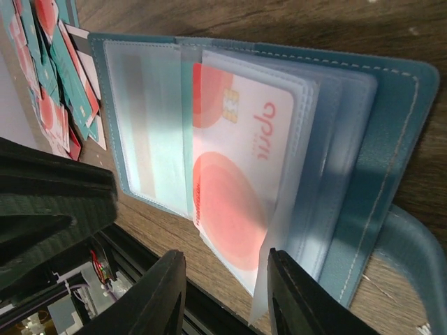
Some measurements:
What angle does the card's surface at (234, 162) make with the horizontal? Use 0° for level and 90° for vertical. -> 5 degrees
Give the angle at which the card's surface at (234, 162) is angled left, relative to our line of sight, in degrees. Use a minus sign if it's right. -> 50
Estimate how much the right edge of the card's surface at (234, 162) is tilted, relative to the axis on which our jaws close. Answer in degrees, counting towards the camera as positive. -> 49
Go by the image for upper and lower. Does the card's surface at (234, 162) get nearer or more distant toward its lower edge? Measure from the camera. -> More distant
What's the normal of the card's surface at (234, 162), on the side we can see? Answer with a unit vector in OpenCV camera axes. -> x=-0.76, y=0.28, z=-0.59
